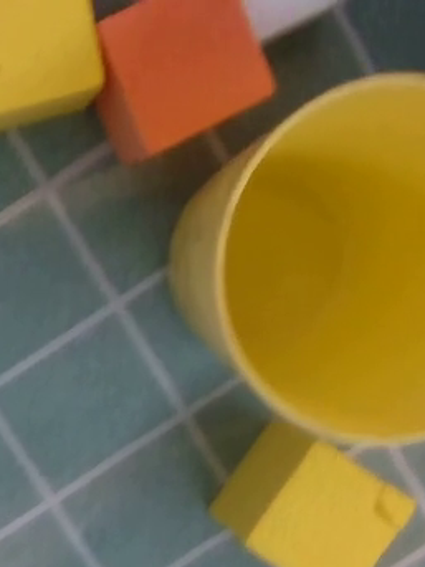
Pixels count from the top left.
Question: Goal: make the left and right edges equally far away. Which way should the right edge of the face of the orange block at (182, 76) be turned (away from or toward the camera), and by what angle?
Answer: Turn it toward the camera by 9 degrees.

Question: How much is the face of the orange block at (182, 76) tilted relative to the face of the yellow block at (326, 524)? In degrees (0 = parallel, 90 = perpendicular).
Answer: 4 degrees.

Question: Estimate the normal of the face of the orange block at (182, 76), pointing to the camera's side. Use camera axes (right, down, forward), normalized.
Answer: x=0.19, y=0.04, z=-0.98

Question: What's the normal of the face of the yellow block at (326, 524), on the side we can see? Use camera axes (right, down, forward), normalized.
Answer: x=0.25, y=-0.01, z=-0.97

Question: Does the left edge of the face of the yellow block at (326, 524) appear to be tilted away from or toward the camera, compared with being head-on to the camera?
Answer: Toward the camera.

